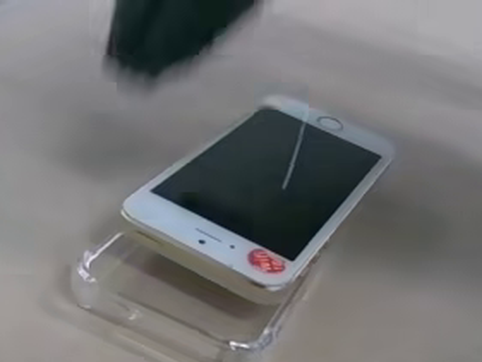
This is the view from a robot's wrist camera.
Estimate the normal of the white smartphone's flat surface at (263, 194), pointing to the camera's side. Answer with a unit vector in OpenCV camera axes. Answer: (0.23, -0.83, -0.50)
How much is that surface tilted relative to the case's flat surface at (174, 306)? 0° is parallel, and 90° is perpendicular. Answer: 2 deg
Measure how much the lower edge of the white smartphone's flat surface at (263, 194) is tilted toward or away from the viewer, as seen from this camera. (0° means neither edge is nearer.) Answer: Toward by 58 deg
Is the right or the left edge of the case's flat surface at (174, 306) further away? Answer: Right
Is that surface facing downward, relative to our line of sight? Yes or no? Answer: No
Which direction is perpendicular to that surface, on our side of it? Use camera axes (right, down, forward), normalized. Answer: (0.23, -0.85, -0.47)
